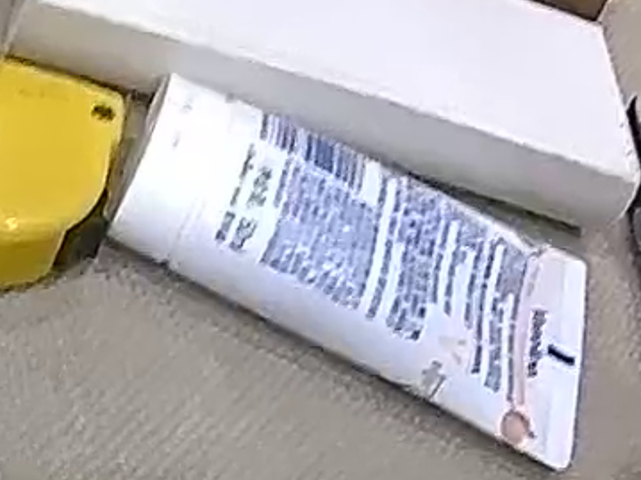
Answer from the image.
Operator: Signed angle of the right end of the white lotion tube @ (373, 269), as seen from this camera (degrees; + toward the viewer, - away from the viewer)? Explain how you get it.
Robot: Ends: right (606, 392); left (135, 150)
Axis, left to right (right, down, forward): x=0.84, y=0.41, z=0.34
Result: -23
